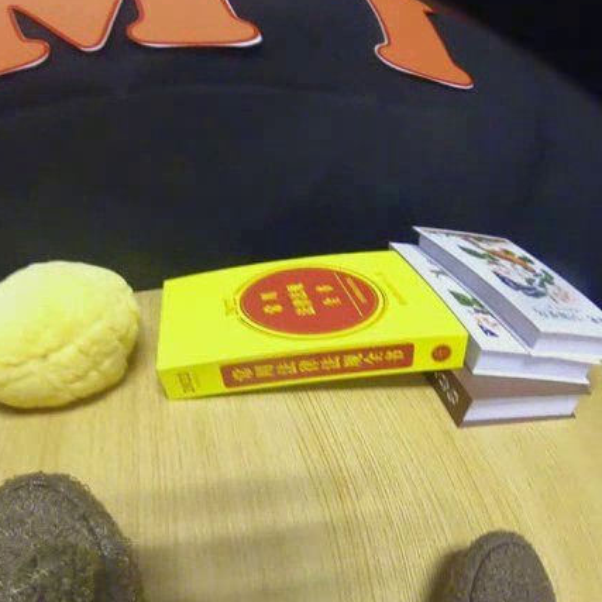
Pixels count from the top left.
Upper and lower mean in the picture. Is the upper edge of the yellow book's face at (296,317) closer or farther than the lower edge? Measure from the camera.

farther

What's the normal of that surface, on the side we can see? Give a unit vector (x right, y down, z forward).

(-0.08, -0.85, -0.52)

